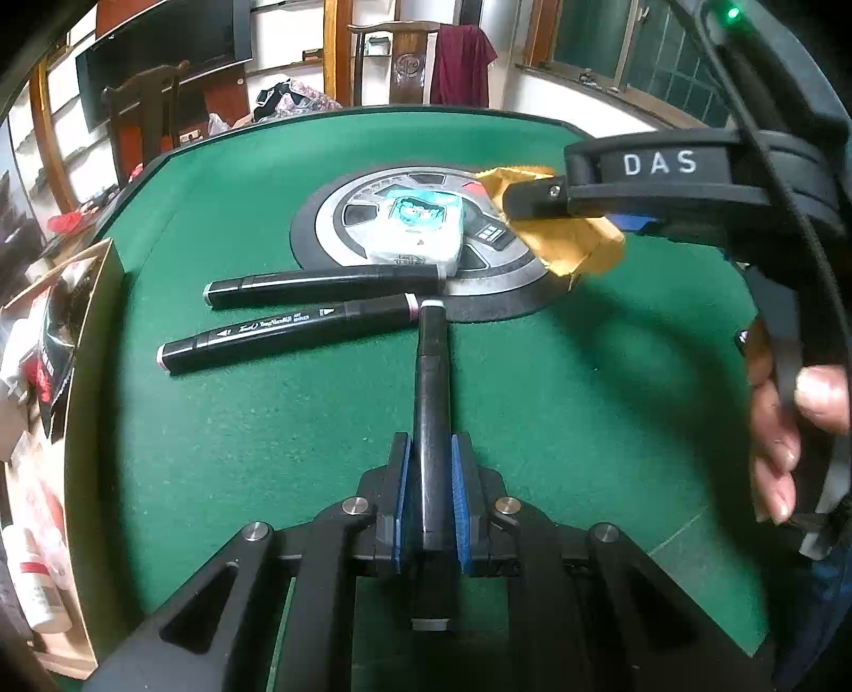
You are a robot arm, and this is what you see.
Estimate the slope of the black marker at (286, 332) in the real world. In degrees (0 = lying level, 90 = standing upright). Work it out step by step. Ends: right (418, 308); left (157, 363)
Axis, left to right (right, down, forward): (0.96, -0.18, 0.22)
Up: (0.07, -0.60, -0.80)
Result: 0°
